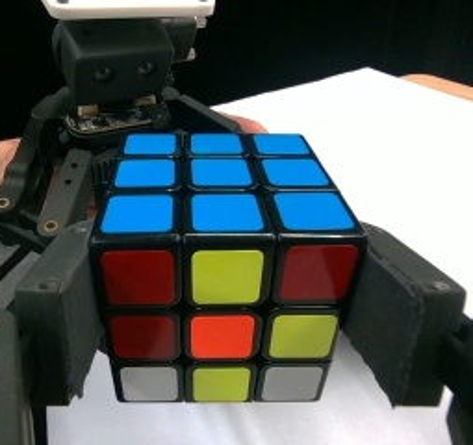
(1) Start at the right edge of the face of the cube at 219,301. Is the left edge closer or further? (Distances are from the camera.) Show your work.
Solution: Normal (right, down, forward): x=0.14, y=0.59, z=-0.80
Result: Closer.
